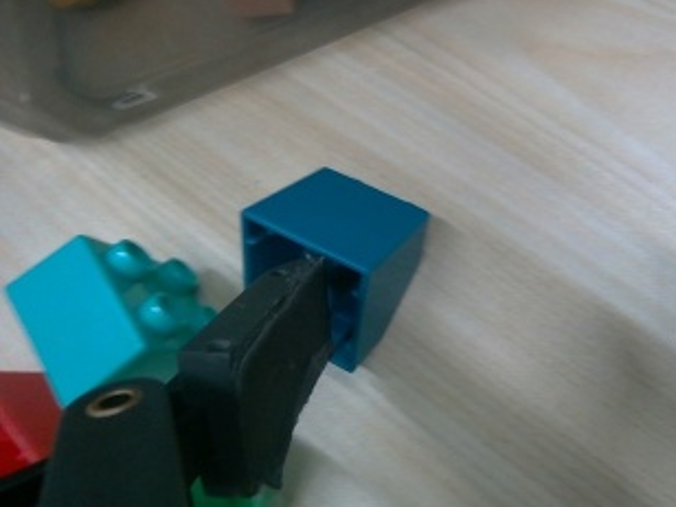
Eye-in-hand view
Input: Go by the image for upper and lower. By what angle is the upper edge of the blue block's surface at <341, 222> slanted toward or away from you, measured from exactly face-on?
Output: away by 53°
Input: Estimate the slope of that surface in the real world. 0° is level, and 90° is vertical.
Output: 39°
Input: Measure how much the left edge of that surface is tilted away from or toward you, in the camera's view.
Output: toward by 5°
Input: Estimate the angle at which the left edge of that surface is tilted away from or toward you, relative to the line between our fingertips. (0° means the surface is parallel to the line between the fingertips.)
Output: toward by 11°
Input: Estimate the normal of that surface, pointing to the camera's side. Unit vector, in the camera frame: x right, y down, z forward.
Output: (0.04, -0.76, -0.65)
